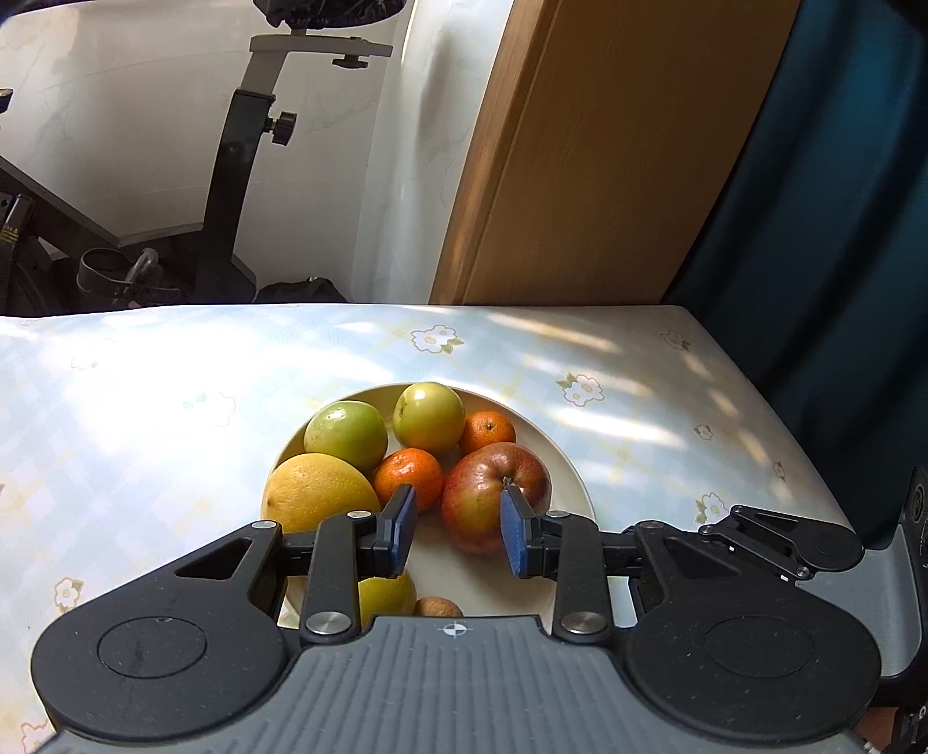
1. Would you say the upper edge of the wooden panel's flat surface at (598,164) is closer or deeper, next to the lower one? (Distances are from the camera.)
closer
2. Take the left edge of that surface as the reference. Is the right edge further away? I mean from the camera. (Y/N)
Y
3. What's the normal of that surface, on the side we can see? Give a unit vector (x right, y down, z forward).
[0.31, 0.72, -0.62]
